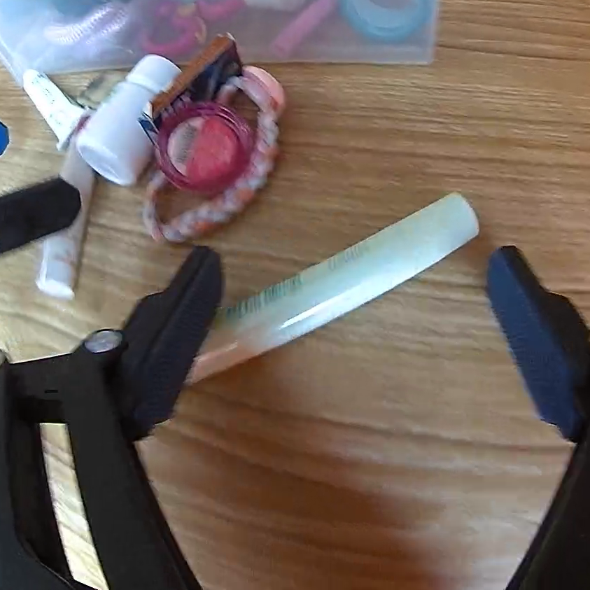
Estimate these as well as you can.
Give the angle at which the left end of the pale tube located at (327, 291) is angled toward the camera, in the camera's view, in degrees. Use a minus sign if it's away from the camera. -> -4
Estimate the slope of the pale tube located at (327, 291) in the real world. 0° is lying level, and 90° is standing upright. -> 4°
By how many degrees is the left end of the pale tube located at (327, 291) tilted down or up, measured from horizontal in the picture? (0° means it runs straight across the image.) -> Down by 28°
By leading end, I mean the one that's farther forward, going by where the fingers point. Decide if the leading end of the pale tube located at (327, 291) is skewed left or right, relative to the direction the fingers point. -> Right
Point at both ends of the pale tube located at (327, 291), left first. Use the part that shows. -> (177, 363) and (471, 208)
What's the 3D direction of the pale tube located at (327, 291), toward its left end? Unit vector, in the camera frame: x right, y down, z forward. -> [-0.88, 0.47, 0.13]
